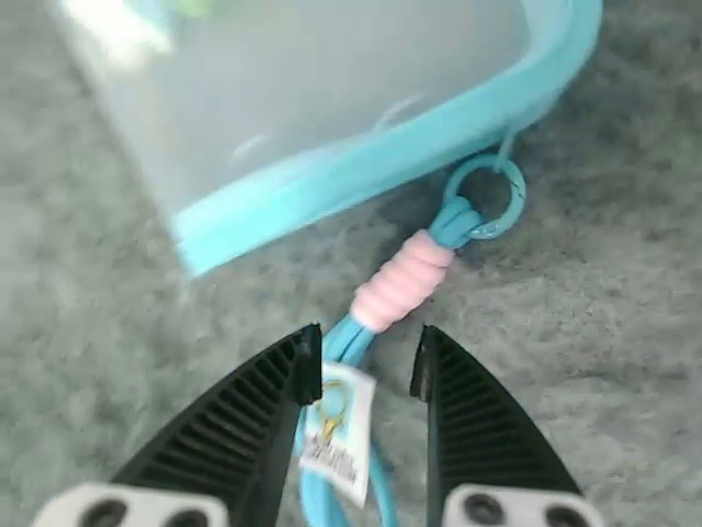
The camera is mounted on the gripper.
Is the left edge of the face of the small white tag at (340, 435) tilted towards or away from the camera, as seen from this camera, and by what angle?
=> 18 deg away.
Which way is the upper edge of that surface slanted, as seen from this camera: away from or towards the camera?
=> Towards.
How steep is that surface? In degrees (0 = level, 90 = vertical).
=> 3 deg.
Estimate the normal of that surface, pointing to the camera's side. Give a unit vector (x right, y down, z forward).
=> x=-0.25, y=0.20, z=-0.95
